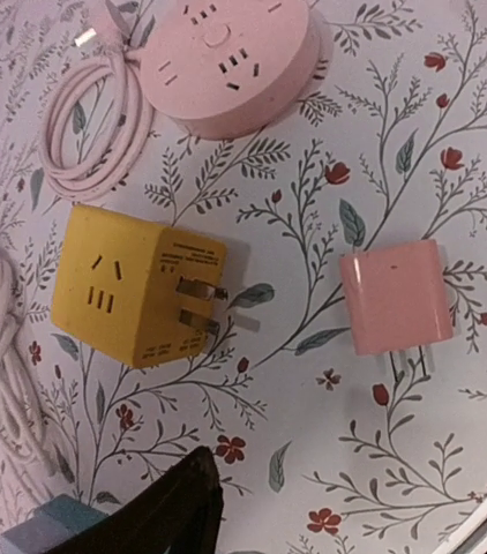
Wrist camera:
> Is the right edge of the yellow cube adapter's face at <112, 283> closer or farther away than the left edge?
closer
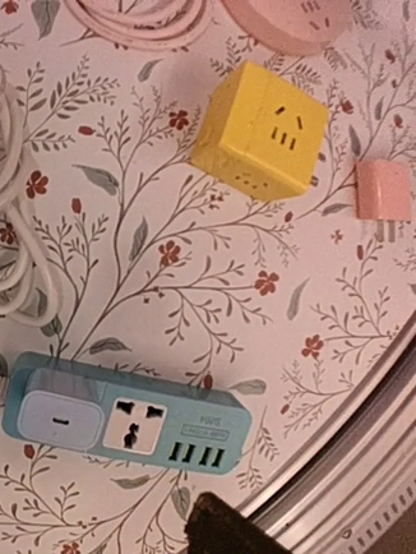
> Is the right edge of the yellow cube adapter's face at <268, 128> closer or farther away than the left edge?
farther away
